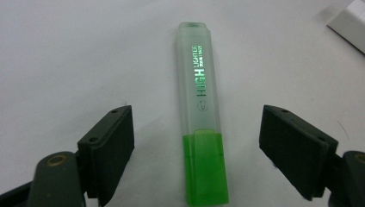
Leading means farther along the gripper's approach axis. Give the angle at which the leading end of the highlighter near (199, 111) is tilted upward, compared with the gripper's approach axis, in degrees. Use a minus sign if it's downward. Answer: 56
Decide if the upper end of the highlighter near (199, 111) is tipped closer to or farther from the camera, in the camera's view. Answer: farther from the camera
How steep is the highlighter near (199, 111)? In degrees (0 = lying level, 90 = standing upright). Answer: 0°
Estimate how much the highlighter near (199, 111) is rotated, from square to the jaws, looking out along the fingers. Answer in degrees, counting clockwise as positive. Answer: -3
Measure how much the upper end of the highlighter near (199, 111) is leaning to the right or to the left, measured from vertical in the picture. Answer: 4° to the left
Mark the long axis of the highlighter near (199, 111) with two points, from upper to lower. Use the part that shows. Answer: (192, 21) and (206, 206)
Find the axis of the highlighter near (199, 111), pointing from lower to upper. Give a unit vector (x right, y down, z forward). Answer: x=-0.05, y=-0.96, z=0.29
